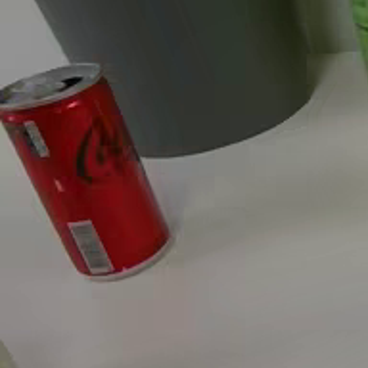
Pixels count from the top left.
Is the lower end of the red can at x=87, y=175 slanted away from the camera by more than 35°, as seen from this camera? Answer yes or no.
No

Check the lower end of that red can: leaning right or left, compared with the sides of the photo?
Right

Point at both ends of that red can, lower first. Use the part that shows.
x=128, y=274 and x=45, y=72

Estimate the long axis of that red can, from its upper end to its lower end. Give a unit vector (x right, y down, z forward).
(0.29, 0.89, 0.35)

